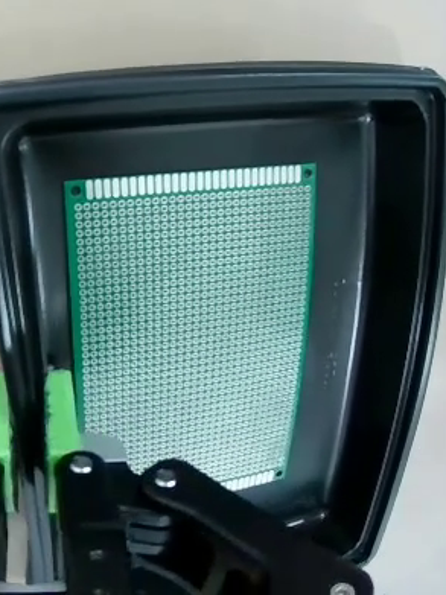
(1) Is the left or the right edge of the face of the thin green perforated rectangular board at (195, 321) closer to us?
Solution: left
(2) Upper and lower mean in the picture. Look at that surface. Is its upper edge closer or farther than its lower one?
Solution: closer
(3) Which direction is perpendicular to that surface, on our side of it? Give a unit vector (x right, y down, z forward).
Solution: (0.39, 0.34, -0.85)
